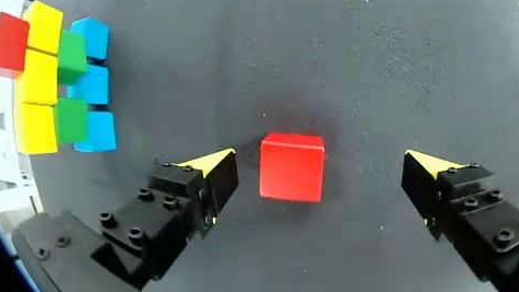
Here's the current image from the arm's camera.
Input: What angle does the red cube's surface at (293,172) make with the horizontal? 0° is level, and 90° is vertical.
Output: 1 degree
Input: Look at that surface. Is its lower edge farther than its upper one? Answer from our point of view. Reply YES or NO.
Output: YES
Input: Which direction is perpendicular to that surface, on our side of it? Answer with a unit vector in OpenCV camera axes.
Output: (-0.22, 0.17, -0.96)
